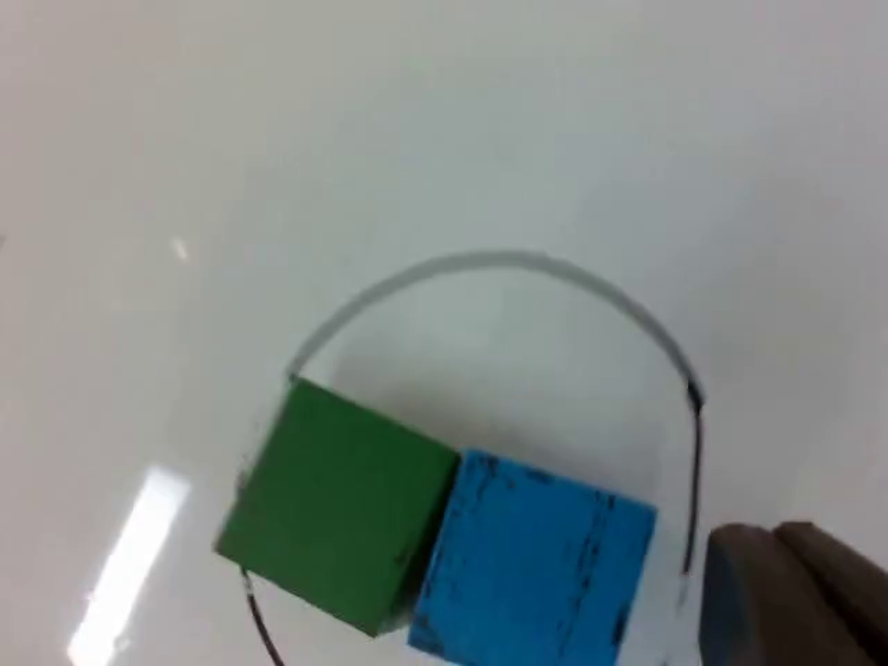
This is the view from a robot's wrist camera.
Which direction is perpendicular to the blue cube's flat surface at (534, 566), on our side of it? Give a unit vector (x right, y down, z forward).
x=-0.16, y=-0.22, z=-0.96
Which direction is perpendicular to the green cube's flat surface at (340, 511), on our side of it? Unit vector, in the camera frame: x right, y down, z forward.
x=-0.17, y=-0.22, z=-0.96
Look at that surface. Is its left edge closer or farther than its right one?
farther
